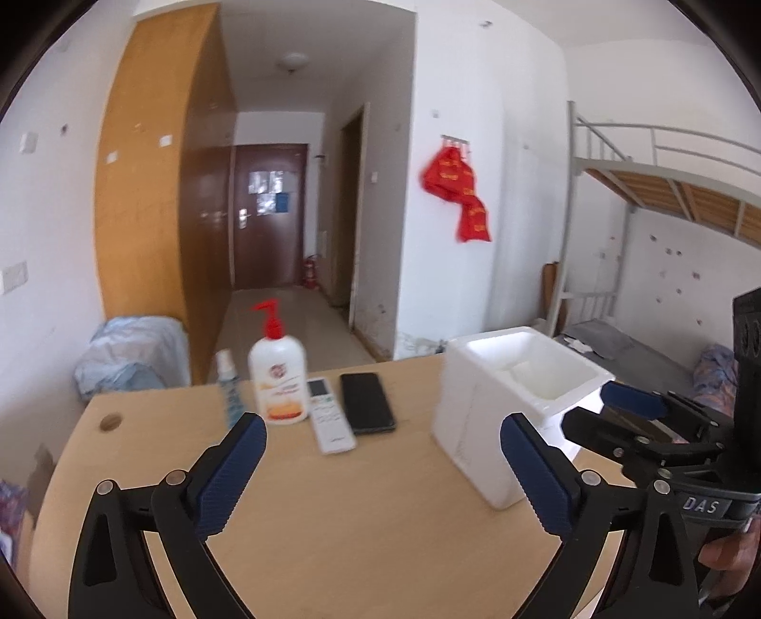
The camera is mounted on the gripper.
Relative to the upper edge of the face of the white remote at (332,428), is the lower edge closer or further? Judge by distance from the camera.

Closer

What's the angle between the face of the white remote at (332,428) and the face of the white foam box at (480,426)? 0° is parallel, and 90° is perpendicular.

90 degrees

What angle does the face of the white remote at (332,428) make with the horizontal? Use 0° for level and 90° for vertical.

2 degrees

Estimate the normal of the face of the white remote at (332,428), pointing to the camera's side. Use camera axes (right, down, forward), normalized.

[0.06, -0.94, -0.33]

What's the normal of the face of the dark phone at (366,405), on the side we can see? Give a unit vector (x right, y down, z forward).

[0.06, -0.94, -0.33]

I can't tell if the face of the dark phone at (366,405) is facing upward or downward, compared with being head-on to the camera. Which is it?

Upward

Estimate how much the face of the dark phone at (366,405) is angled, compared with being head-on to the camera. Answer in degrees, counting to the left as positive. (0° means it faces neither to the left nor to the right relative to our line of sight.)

-3

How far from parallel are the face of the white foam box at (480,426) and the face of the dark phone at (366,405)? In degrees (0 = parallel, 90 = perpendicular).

90 degrees

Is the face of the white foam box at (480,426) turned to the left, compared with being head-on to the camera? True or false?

True

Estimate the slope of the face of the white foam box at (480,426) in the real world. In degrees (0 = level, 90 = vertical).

90 degrees

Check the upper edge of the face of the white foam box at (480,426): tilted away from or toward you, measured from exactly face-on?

Toward me

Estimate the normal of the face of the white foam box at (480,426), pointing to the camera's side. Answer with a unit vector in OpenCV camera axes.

[-0.92, 0.09, -0.39]

